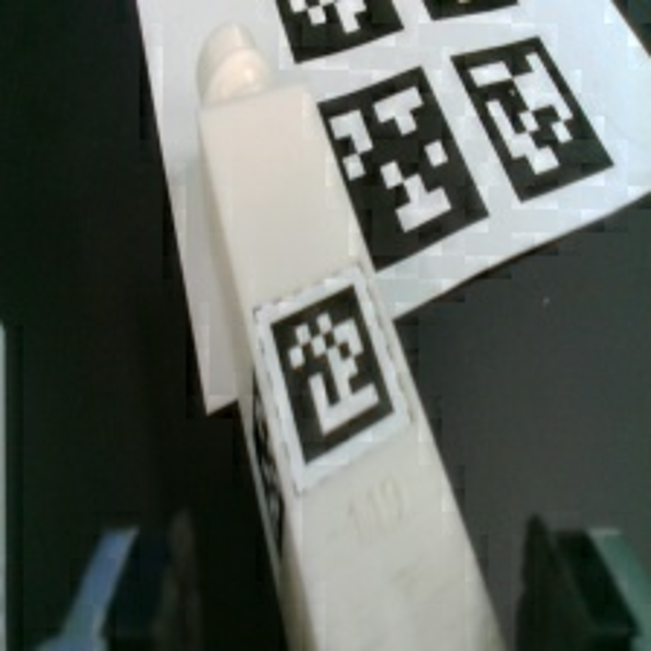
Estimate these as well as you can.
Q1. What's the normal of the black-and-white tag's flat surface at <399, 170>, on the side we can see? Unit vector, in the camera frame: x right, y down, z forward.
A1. [0.10, -0.59, -0.80]

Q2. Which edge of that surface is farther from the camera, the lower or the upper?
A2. Upper

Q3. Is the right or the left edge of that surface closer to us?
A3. Left

